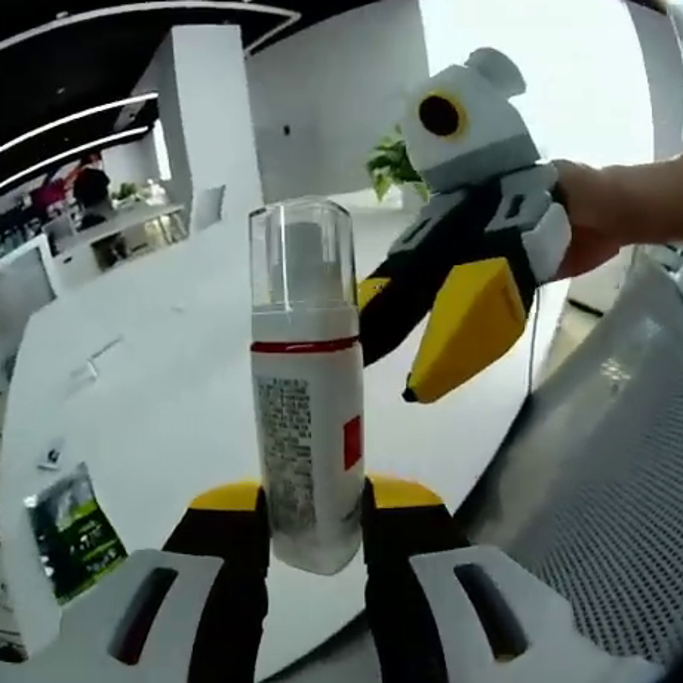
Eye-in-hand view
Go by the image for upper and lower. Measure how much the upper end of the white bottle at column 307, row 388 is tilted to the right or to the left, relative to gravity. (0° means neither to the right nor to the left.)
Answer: right by 8 degrees
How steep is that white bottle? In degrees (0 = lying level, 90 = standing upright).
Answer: 57 degrees
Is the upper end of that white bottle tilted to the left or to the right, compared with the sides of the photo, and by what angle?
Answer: left by 3 degrees
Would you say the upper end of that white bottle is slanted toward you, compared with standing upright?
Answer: no
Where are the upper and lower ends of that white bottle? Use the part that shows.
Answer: column 299, row 199 and column 318, row 574
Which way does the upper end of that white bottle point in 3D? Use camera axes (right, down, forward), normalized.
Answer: x=-0.04, y=-1.00, z=-0.05
